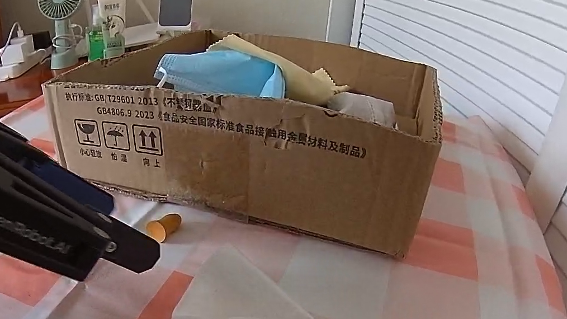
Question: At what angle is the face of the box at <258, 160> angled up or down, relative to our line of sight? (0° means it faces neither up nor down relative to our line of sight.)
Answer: Down by 26°

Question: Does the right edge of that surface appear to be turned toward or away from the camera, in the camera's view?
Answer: Toward

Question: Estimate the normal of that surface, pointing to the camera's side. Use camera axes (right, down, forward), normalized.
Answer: x=-0.29, y=0.41, z=-0.86

